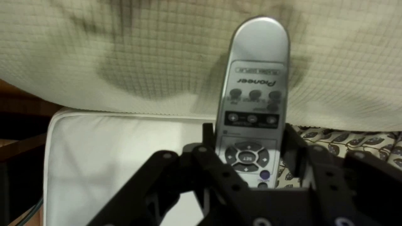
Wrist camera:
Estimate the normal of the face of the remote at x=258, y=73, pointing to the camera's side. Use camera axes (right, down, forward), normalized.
x=-0.04, y=0.14, z=-0.99
